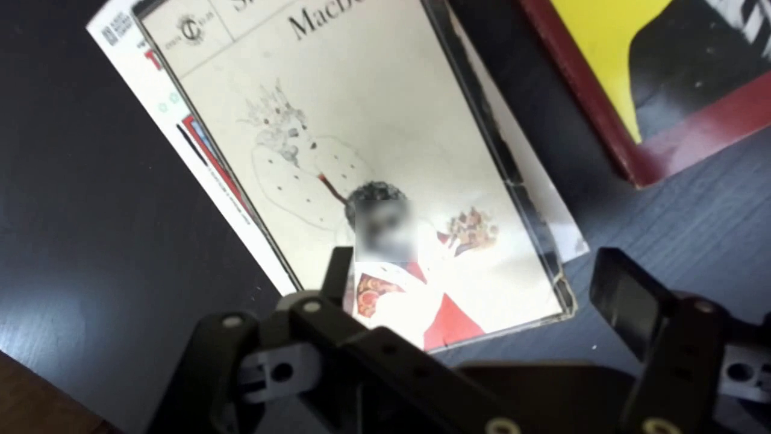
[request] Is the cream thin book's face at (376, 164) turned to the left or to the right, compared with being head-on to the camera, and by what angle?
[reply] Left by 13°.
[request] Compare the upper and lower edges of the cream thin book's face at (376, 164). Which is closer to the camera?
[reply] Upper.
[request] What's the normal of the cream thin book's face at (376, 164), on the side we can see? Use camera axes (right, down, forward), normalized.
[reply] (-0.20, 0.30, -0.93)
